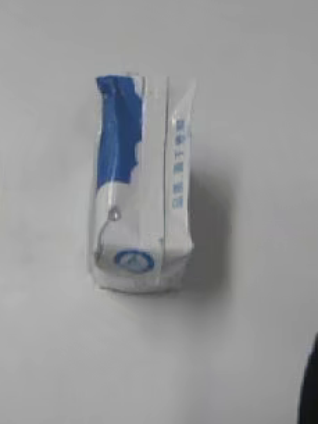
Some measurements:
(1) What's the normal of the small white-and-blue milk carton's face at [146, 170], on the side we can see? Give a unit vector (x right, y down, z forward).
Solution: (0.20, -0.25, -0.95)
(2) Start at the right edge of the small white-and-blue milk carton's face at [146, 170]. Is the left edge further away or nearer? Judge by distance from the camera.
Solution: Nearer.
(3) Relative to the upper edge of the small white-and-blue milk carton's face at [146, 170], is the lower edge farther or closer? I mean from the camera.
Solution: Closer.
